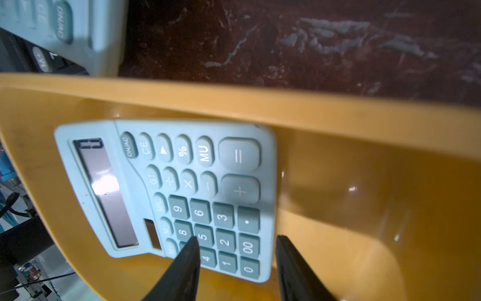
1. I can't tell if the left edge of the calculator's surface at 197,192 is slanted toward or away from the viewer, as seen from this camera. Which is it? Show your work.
Normal (right, down, forward): [-0.24, 0.39, -0.89]
Result: away
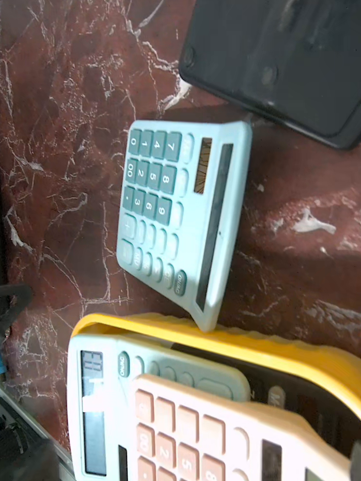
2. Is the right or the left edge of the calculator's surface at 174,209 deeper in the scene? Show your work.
Normal (right, down, forward): [-0.76, 0.00, -0.65]
Result: left
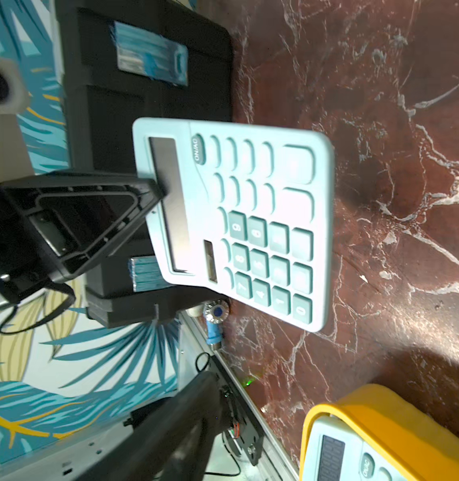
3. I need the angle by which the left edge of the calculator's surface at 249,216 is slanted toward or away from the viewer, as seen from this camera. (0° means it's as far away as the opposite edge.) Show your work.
Normal (right, down, forward): [-0.72, 0.31, -0.62]
Result: away by 45°
